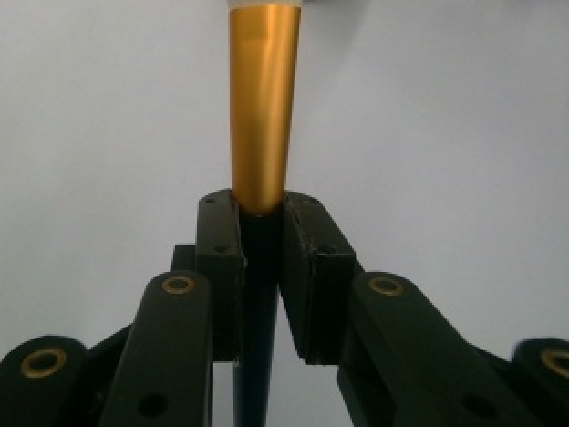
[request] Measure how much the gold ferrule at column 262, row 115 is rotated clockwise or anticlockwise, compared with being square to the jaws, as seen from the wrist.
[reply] 0°.
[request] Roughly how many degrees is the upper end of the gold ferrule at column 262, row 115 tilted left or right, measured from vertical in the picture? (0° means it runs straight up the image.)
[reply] Right by 3°.
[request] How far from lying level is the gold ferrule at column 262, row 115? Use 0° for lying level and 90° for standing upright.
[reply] 38°.
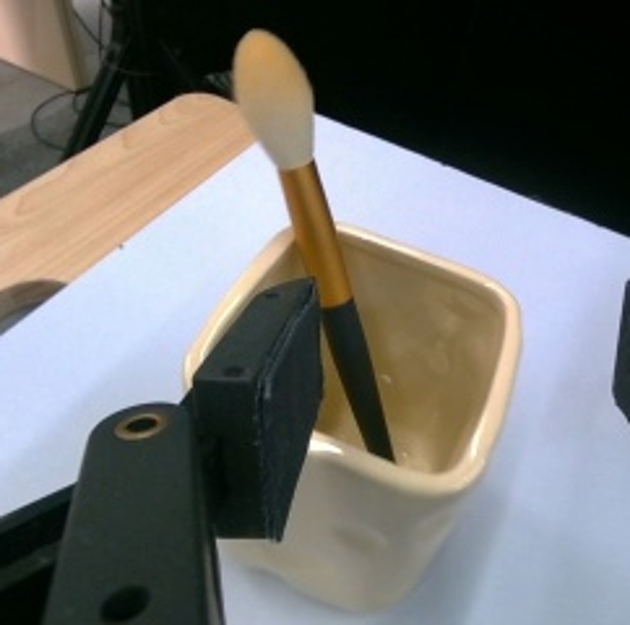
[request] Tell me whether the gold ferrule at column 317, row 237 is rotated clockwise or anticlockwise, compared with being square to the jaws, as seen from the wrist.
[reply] Anticlockwise.
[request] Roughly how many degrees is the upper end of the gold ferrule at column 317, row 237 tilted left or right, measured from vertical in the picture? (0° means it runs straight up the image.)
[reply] Left by 18°.
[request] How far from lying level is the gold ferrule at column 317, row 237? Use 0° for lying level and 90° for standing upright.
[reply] 62°.
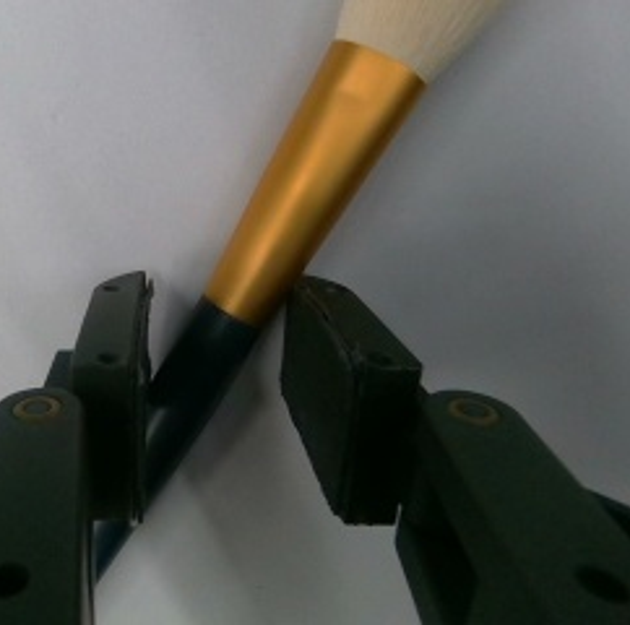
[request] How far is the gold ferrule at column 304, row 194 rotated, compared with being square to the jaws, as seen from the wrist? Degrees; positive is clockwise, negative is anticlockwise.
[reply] 28
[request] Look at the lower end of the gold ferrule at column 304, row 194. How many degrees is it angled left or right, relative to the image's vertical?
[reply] Left by 31°.
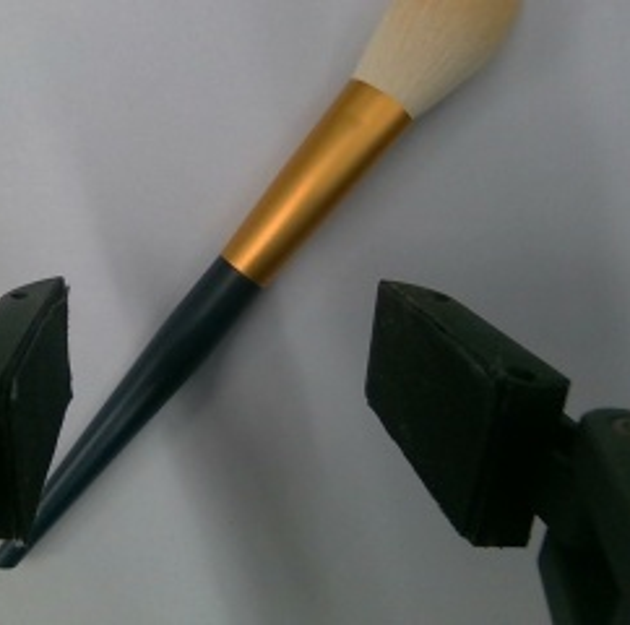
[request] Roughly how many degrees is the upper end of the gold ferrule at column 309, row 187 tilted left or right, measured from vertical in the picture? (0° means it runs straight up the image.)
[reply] Right by 40°.
